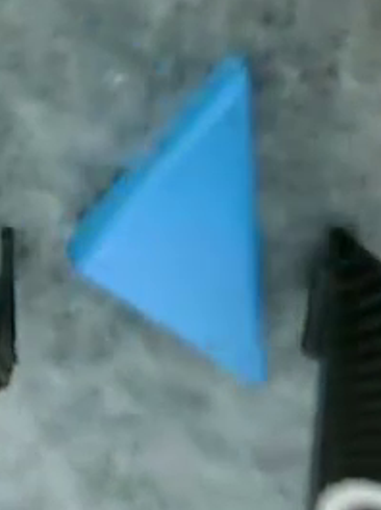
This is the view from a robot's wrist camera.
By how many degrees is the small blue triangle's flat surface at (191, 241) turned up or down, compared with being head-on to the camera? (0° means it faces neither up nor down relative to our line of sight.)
27 deg down

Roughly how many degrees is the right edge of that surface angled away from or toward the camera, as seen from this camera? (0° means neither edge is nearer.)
7 deg away

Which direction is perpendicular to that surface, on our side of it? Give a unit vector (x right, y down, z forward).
(0.11, 0.47, -0.88)

